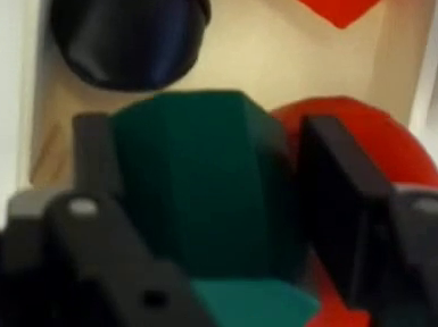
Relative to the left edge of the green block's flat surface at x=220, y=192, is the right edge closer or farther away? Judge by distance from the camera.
Farther away
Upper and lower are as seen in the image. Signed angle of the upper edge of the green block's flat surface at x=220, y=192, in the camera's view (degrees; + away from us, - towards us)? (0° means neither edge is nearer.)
29
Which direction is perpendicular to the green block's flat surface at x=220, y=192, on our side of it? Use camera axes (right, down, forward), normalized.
x=0.17, y=-0.50, z=-0.85
